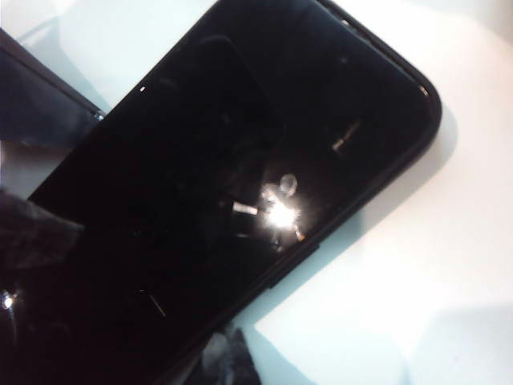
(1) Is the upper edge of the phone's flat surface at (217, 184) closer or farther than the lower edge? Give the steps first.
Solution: Normal (right, down, forward): (-0.34, -0.16, -0.93)
Result: Farther
